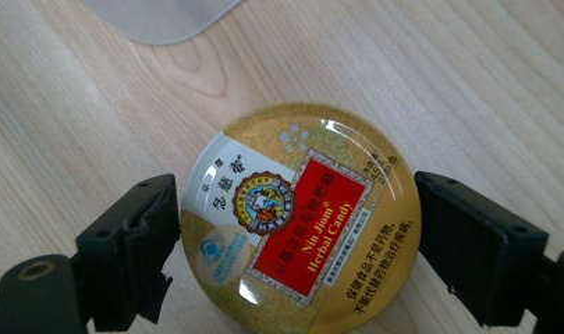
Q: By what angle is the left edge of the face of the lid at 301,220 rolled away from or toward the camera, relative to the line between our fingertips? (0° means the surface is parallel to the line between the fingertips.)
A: Away from the camera by 3 degrees.
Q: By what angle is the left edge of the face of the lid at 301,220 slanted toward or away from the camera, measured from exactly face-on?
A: Toward the camera by 4 degrees.
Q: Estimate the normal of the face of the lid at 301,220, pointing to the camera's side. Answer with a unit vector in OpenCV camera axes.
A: x=0.00, y=-0.01, z=-1.00
